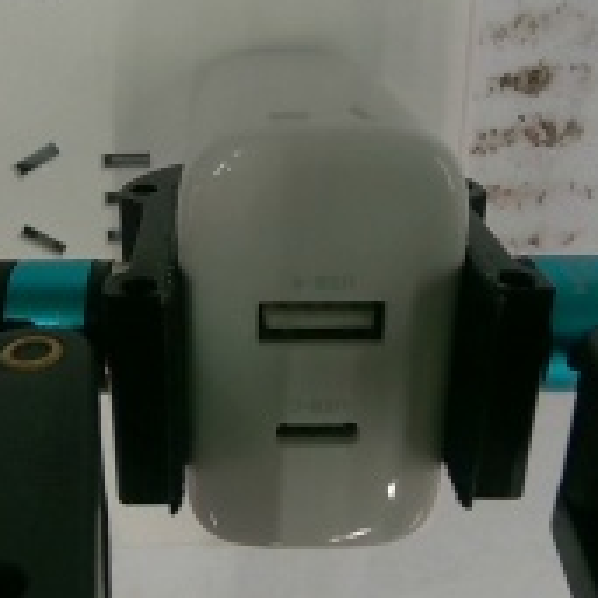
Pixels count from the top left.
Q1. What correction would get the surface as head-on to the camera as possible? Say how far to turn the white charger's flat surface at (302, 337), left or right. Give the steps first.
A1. Normal (right, down, forward): x=0.11, y=0.41, z=-0.91
Result: turn it 7 deg left

